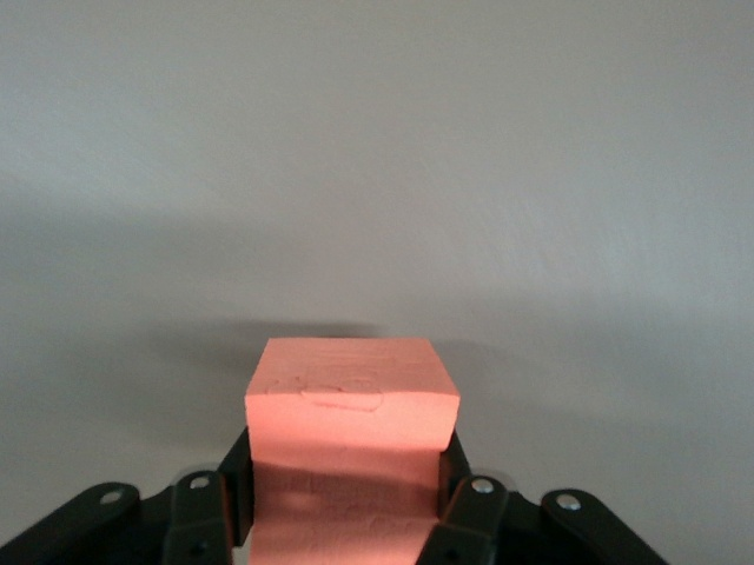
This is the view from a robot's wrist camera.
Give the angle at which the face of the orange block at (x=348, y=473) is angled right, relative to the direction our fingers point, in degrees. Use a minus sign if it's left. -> 5
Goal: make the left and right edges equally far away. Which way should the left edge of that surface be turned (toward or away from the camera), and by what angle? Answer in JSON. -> {"turn": "away", "degrees": 2}
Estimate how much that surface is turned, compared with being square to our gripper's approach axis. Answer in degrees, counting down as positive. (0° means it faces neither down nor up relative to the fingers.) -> 8
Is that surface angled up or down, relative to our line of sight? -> down
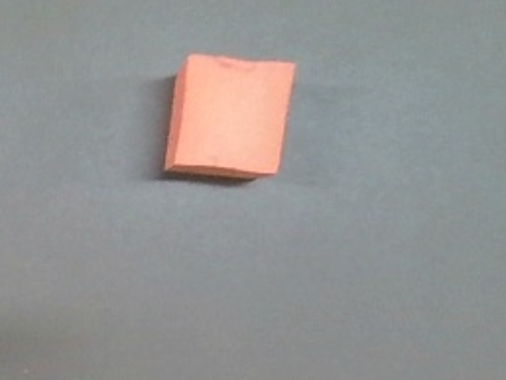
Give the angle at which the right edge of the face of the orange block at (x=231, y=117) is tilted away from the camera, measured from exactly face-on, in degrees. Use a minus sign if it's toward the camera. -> 8
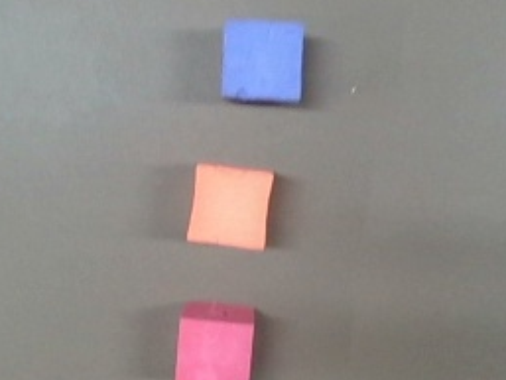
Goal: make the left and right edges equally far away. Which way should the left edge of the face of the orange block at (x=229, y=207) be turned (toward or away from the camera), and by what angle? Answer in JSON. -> {"turn": "toward", "degrees": 2}
